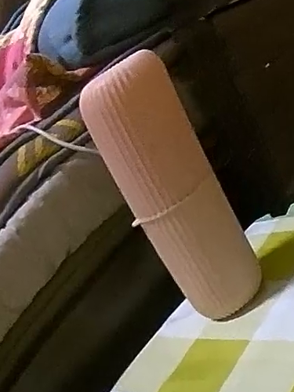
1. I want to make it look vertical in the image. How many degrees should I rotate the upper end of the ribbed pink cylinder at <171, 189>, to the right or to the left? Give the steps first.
Ends: upper <113, 66>; lower <241, 311>
Result: Turn it 28° right
